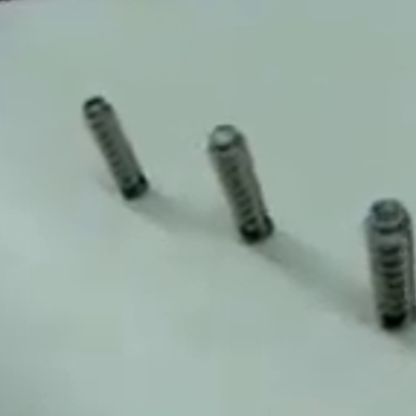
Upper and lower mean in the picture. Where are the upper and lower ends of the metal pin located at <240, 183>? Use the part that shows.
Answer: <219, 126> and <260, 241>
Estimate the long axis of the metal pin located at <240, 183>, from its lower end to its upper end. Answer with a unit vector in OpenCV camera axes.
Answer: [-0.29, -0.70, -0.66]
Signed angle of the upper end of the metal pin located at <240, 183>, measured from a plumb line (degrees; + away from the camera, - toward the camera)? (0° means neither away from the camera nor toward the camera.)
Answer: 1
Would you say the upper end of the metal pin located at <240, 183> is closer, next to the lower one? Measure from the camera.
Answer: yes
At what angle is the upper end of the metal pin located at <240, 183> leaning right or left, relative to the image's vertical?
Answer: 19° left
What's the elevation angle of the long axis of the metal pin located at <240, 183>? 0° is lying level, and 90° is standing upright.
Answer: 89°
